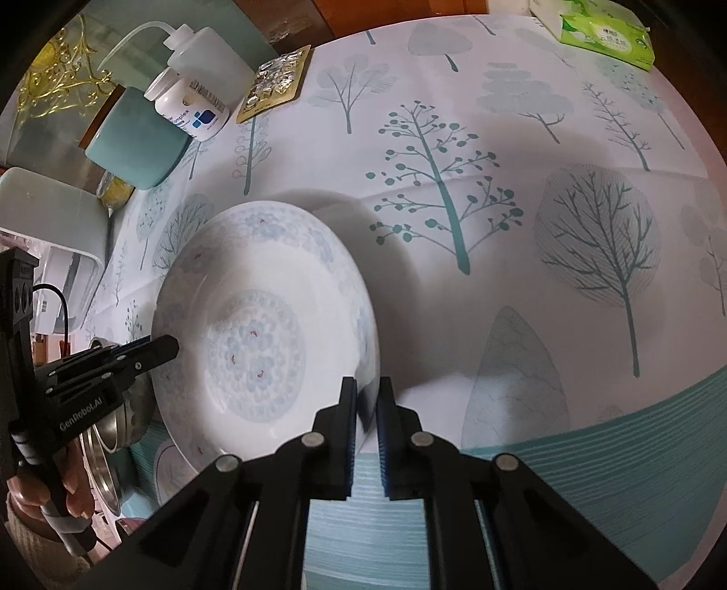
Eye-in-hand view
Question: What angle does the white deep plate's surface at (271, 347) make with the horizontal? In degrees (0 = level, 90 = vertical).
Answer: 2 degrees

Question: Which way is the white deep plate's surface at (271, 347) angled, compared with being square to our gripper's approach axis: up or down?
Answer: up

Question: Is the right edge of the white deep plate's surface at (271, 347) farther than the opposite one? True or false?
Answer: false

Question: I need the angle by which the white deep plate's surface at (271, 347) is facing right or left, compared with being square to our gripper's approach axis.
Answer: left by 20 degrees

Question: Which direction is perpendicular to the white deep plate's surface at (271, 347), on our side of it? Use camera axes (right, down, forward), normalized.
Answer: [-0.32, -0.13, -0.94]

